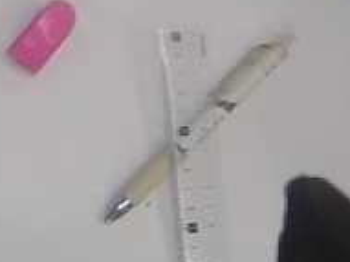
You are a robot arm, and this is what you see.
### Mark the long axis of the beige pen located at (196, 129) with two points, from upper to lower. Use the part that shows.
(287, 36) and (106, 221)

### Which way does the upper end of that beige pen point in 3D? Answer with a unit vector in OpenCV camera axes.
(0.68, -0.69, 0.26)

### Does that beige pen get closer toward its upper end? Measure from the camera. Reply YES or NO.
NO

